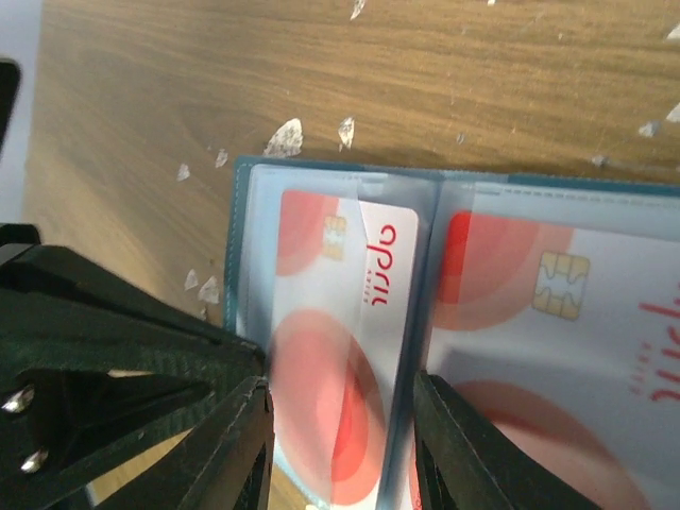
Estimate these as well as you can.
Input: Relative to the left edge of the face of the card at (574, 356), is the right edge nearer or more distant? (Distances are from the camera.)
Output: Nearer
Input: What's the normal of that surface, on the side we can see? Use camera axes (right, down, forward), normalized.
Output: x=-0.72, y=0.02, z=-0.69
